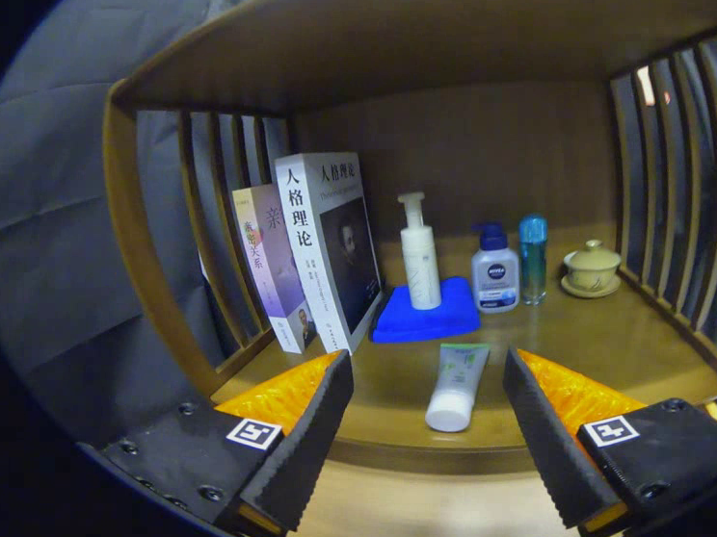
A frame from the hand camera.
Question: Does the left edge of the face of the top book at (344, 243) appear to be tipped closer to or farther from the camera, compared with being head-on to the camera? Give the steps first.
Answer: Normal (right, down, forward): (0.92, -0.06, -0.39)
Result: Closer.

